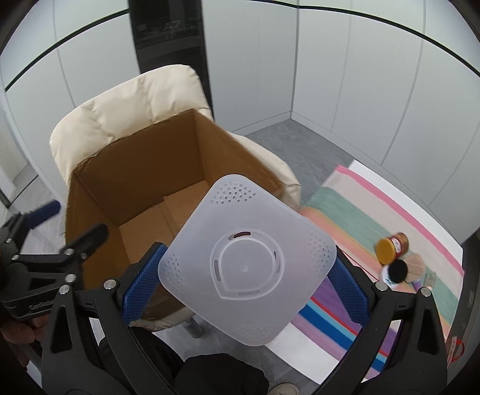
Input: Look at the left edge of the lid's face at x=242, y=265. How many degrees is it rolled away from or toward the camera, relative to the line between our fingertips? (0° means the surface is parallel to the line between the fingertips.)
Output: away from the camera by 2 degrees
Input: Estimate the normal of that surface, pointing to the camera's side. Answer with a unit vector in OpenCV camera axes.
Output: [-0.05, -0.08, -1.00]
